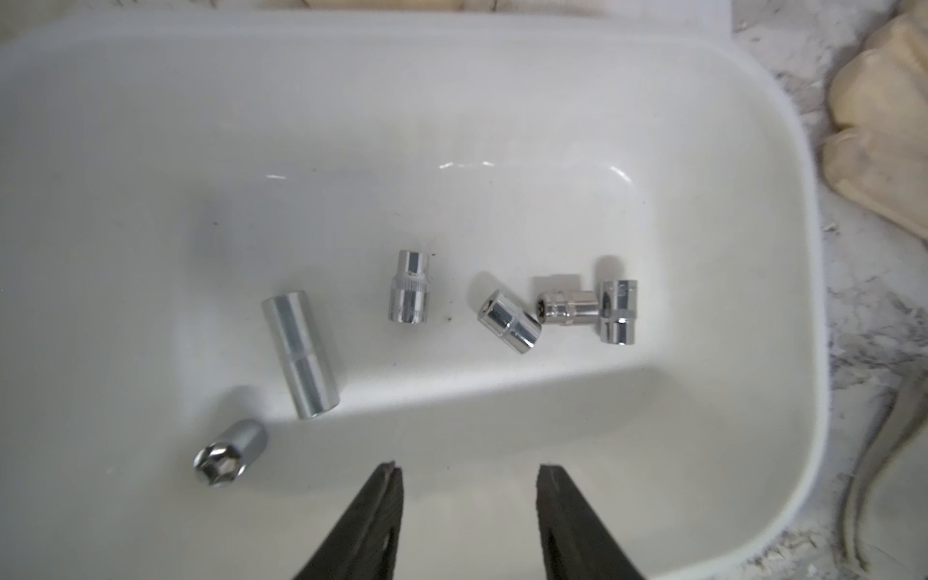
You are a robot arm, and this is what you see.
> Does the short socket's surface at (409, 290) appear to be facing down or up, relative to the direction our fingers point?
up
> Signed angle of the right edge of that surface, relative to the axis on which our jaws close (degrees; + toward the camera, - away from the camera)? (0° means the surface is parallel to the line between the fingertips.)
-9
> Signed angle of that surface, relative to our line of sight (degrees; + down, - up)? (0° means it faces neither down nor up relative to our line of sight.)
3
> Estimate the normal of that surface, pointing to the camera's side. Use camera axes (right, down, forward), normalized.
(0.15, 0.04, -0.99)
